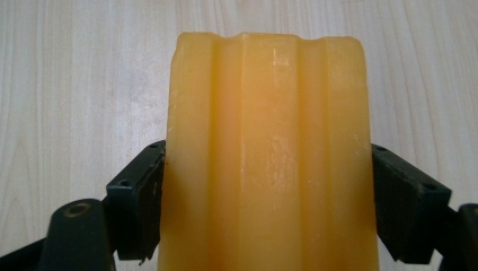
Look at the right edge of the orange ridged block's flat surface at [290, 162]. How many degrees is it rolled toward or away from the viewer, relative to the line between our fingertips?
Away by 3°

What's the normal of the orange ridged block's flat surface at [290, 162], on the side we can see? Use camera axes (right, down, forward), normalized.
[0.05, -0.14, -0.99]

